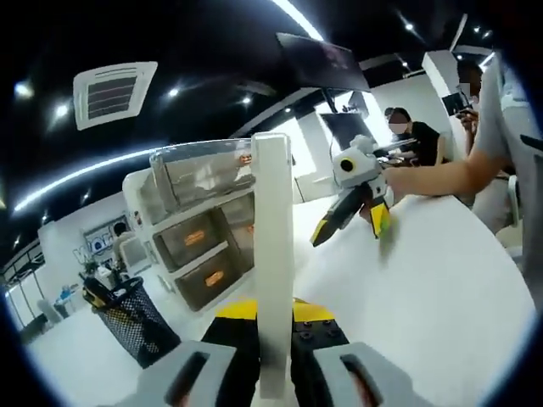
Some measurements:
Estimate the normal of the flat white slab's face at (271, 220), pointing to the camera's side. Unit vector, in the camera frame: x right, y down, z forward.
[-0.09, -0.10, -0.99]

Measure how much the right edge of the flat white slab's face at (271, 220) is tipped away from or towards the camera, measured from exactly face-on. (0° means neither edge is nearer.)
5 degrees towards the camera

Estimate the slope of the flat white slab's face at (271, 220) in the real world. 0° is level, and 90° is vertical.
77 degrees

